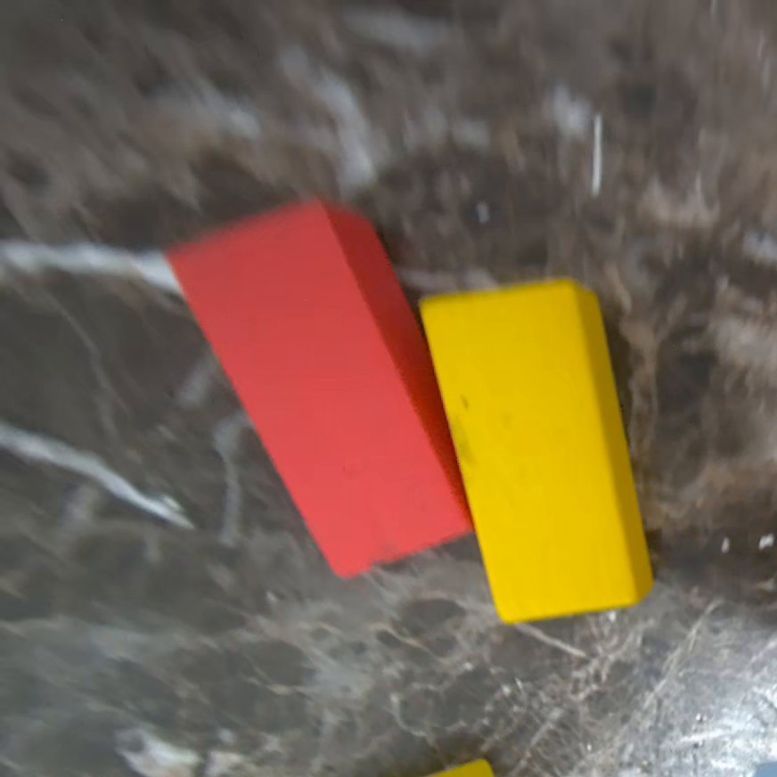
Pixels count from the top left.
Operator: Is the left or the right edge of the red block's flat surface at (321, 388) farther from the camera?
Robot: the left edge
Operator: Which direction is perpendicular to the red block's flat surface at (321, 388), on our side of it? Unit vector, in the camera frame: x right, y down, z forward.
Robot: [-0.56, 0.03, -0.83]
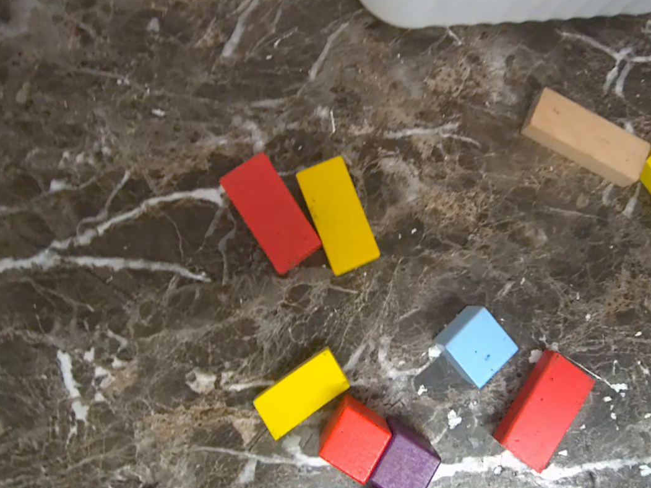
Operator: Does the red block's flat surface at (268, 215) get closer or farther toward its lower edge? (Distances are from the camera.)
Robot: closer
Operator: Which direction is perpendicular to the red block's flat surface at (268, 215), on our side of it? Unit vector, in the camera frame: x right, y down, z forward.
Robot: [-0.02, -0.13, -0.99]
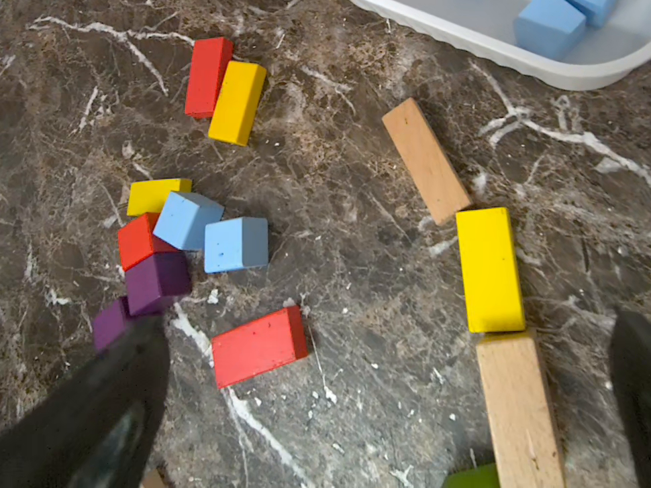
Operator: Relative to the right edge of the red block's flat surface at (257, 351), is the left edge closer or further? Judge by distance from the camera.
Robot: further
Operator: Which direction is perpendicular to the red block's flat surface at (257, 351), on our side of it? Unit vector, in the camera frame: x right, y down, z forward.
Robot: [-0.46, -0.01, -0.89]
